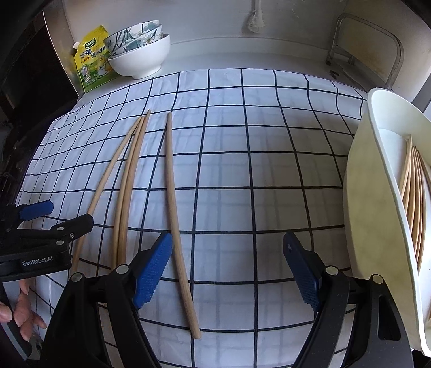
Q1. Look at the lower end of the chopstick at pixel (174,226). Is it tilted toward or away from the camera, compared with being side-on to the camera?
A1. Toward

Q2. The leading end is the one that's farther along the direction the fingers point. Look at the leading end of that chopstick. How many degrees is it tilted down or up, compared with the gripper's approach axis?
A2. Up by 49 degrees

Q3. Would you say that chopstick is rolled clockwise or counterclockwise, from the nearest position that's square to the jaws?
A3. Counterclockwise

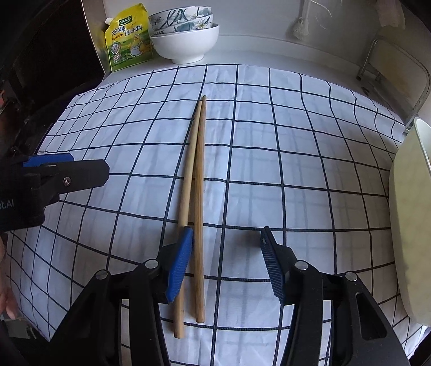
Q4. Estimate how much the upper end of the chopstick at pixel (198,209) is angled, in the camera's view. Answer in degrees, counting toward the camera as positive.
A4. -33

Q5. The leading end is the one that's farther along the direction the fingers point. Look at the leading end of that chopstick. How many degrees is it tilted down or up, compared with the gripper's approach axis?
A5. Up by 49 degrees

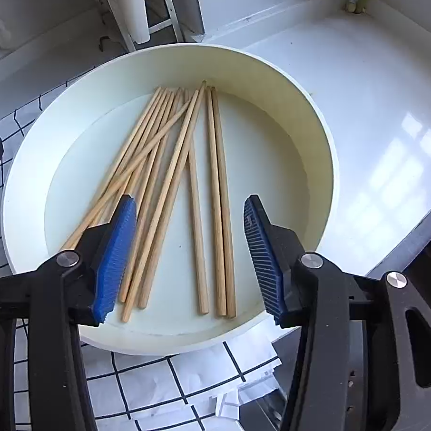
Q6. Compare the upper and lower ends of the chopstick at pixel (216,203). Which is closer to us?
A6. Lower

